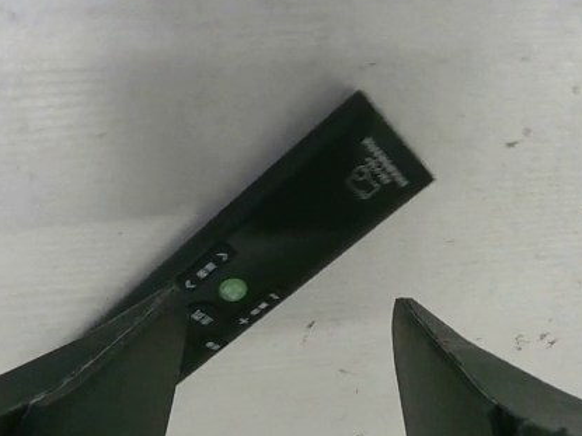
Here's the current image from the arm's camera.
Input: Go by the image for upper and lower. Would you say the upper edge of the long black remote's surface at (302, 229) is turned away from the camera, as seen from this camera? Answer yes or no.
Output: No
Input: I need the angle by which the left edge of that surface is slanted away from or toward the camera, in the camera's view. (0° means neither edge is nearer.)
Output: Toward by 10°
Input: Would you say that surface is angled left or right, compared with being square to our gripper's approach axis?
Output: Right
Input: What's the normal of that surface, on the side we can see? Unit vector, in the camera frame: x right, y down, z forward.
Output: (0.13, 0.50, -0.86)
